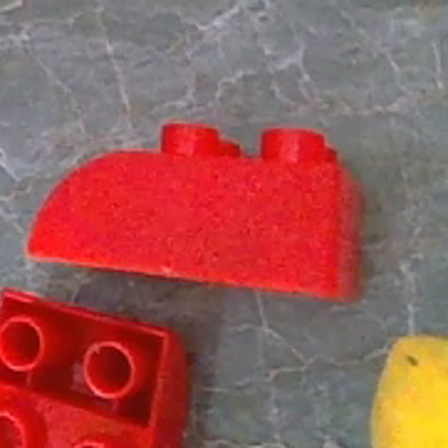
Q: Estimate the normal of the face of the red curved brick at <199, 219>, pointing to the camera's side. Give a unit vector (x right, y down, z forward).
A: x=-0.21, y=-0.08, z=-0.97
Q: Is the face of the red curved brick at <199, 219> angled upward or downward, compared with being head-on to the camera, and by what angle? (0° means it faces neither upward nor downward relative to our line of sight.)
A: 5° up
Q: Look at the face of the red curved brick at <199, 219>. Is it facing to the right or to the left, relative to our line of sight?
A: Left
